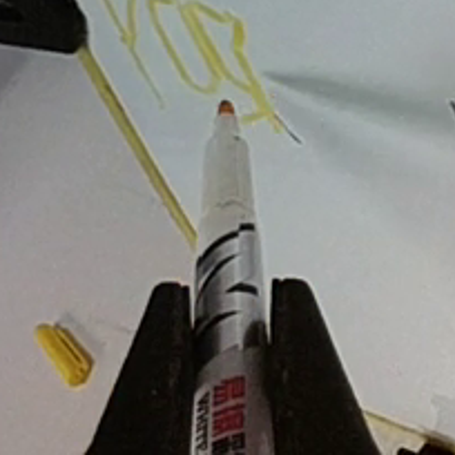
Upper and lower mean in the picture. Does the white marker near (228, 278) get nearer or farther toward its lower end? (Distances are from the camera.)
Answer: Nearer.
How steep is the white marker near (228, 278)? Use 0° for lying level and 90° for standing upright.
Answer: 26°.
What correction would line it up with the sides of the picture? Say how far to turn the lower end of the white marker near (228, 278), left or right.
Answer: Turn it 1° left.
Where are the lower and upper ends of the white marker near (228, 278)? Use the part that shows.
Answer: (231, 454) and (226, 101)
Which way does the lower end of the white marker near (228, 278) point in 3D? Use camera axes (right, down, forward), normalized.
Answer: x=0.01, y=0.55, z=-0.83
